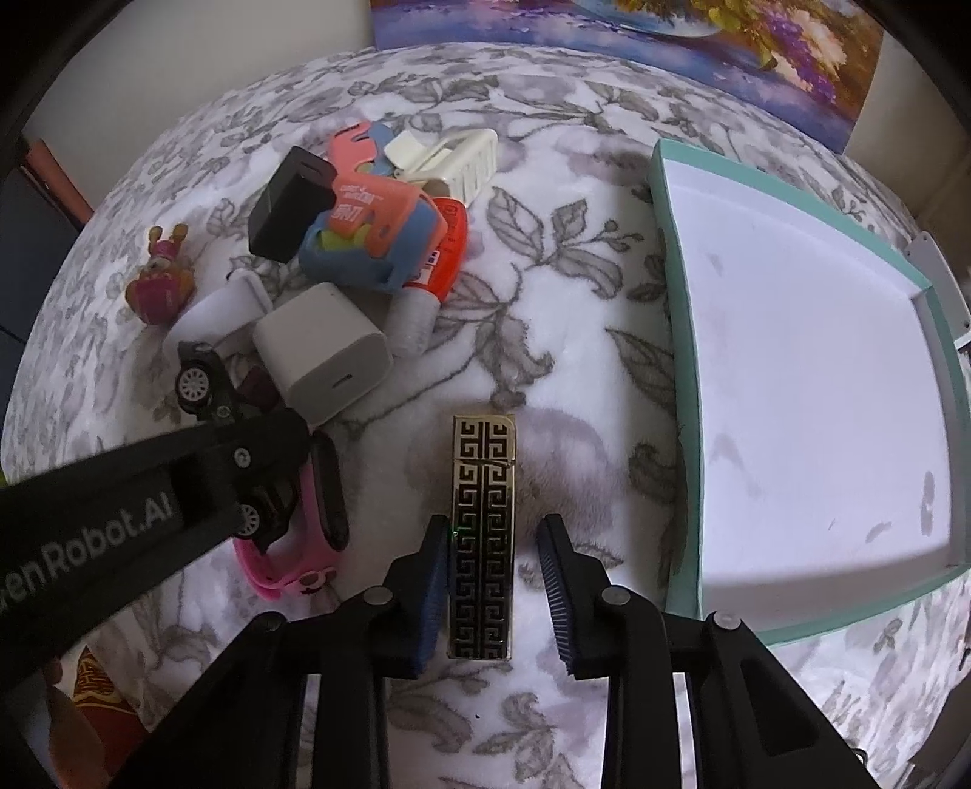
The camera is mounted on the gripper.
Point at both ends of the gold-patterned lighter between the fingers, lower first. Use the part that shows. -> (484,659) and (481,415)
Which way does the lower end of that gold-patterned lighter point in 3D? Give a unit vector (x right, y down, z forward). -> (0.01, 0.95, -0.31)
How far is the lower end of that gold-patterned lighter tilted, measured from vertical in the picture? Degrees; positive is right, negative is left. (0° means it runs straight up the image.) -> 1
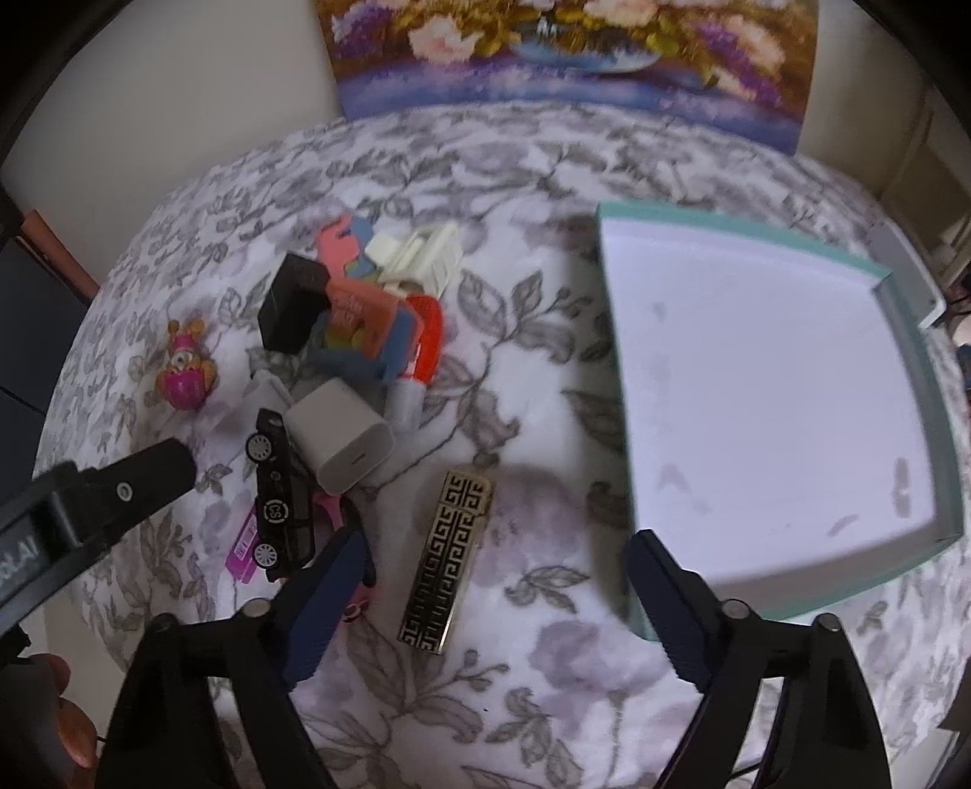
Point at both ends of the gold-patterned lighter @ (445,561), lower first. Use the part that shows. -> (418,649) and (473,473)
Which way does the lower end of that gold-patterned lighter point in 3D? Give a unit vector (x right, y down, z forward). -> (-0.29, 0.88, -0.37)
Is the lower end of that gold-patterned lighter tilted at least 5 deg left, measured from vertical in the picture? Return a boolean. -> true
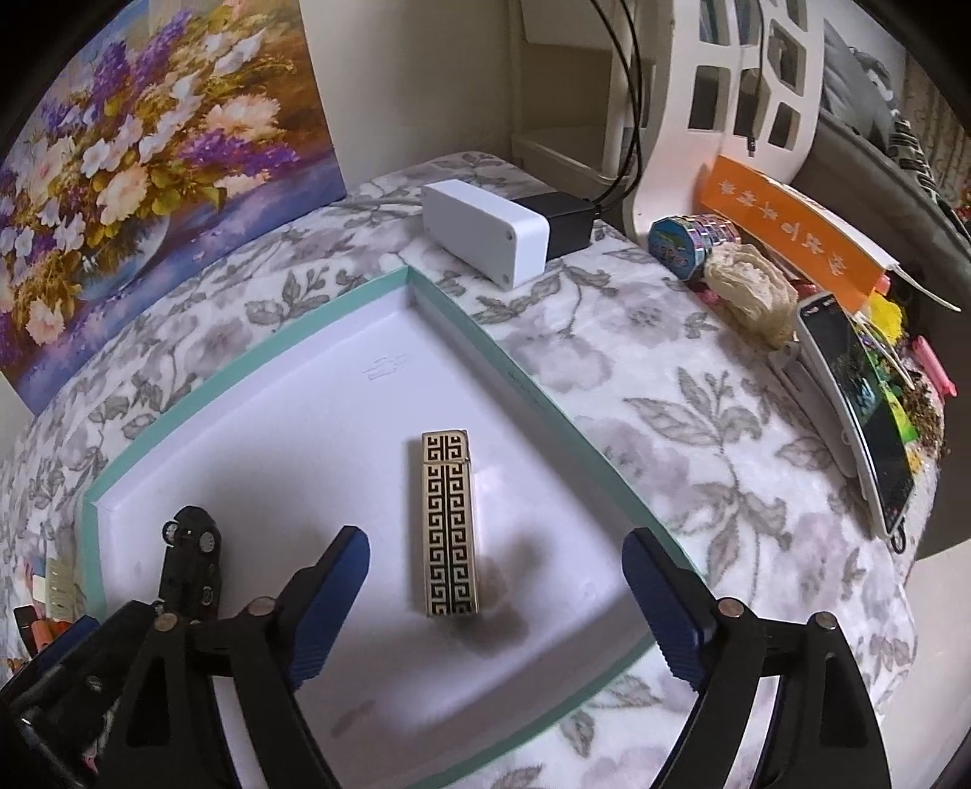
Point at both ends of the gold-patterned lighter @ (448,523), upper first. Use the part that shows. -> (444,431) and (453,615)
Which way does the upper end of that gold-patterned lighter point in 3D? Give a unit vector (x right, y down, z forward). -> (-0.07, -0.82, 0.57)
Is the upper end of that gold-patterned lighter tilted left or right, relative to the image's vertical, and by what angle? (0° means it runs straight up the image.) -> left by 3 deg
